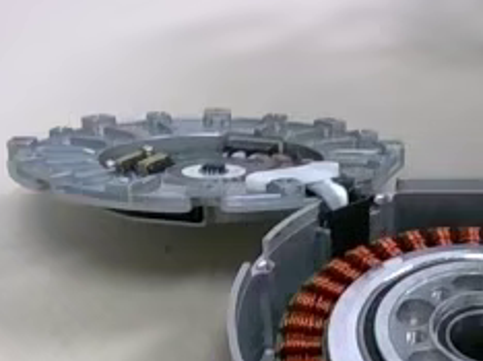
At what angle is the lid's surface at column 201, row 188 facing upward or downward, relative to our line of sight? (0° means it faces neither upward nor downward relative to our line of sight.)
up by 74 degrees
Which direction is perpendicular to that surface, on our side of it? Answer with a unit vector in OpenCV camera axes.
x=-0.01, y=-0.96, z=-0.27
